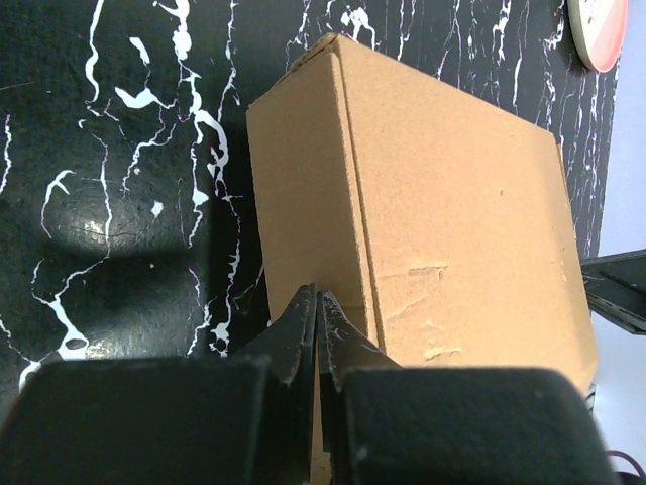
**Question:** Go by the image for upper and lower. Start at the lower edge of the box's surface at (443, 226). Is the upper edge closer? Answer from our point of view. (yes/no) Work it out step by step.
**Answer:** Normal (right, down, forward): (0.67, -0.12, -0.73)
Result: no

